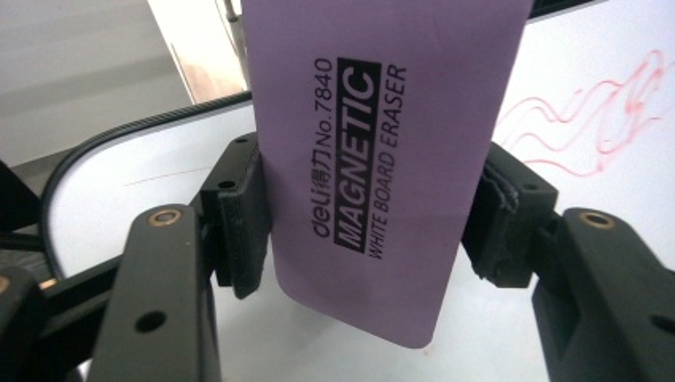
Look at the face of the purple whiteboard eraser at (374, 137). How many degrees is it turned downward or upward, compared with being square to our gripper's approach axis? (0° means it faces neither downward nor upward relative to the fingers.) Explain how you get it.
Normal (right, down, forward): [-0.35, 0.44, -0.82]
Fingers: [0.00, -0.30, 0.95]
Result: down by 11°
